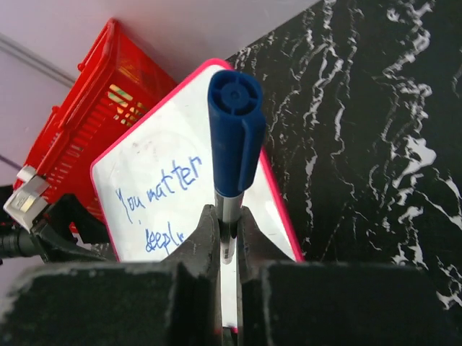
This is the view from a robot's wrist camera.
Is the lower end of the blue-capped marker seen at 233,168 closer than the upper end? no
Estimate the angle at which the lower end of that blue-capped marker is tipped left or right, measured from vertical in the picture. 5 deg left
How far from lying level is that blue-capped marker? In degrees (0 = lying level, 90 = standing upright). 43 deg
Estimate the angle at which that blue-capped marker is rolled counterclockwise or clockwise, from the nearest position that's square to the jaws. 3 deg clockwise
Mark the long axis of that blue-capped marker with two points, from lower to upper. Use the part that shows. 224,263 and 242,71
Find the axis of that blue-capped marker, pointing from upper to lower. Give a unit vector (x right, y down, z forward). x=-0.04, y=0.52, z=0.85
